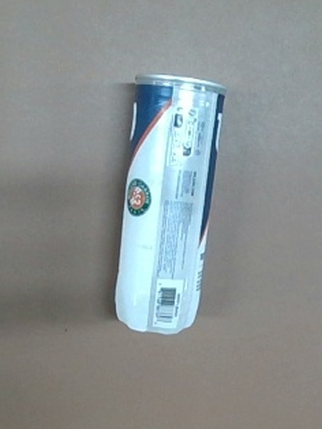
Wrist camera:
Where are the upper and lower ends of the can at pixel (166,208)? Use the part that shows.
(186,77) and (148,331)
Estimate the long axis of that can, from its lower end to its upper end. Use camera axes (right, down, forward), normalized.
[0.15, -0.98, -0.16]
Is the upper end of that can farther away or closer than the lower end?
Closer
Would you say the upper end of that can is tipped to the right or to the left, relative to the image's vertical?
To the right
